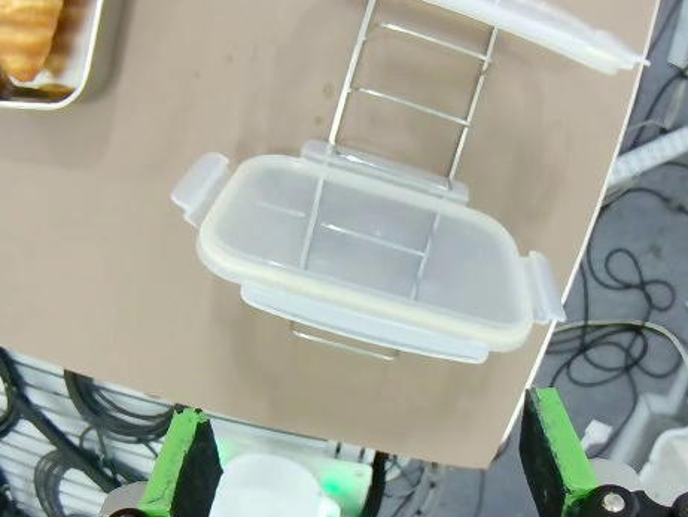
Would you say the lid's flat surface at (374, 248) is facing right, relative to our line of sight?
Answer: Yes
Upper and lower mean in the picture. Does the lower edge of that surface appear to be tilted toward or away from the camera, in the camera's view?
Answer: Toward
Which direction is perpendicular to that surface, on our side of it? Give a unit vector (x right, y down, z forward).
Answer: (0.24, -0.82, -0.51)
